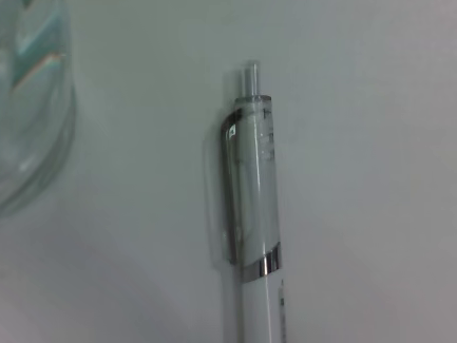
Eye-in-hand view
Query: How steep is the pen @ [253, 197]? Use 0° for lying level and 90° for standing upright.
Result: 1°.
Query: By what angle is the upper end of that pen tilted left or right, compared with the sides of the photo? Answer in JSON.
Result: {"direction": "left", "degrees": 4}
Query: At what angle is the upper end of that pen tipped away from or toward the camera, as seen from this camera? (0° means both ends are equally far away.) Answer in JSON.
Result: {"direction": "away", "degrees": 1}
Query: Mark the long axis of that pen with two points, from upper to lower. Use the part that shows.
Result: [243, 63] and [264, 342]
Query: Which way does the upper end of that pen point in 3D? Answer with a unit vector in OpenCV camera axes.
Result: x=-0.05, y=-1.00, z=0.06
